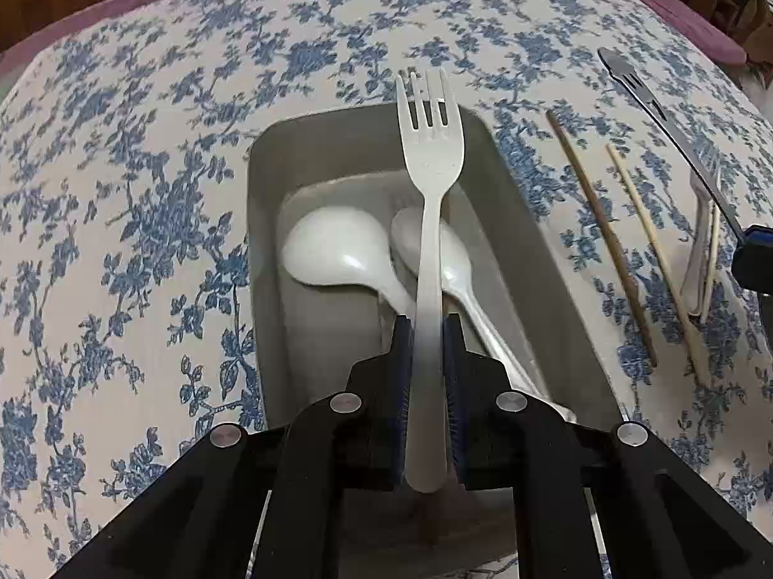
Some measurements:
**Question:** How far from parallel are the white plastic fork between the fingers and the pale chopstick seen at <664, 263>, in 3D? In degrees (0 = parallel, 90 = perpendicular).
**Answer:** 14 degrees

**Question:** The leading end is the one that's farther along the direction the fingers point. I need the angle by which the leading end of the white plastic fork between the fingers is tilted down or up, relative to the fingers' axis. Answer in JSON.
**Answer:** {"direction": "up", "degrees": 53}

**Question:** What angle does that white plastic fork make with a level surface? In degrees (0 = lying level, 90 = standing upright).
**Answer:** 13 degrees

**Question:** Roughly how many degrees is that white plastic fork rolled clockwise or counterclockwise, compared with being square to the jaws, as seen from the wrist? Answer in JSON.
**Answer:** {"direction": "clockwise", "degrees": 1}

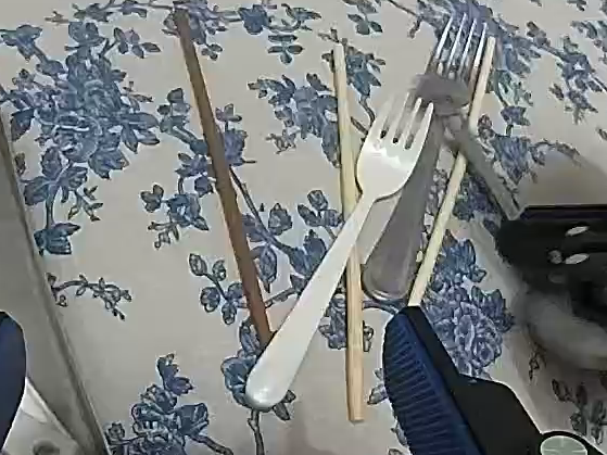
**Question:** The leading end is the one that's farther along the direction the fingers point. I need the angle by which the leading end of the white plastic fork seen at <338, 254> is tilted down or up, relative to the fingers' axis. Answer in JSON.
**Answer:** {"direction": "up", "degrees": 28}

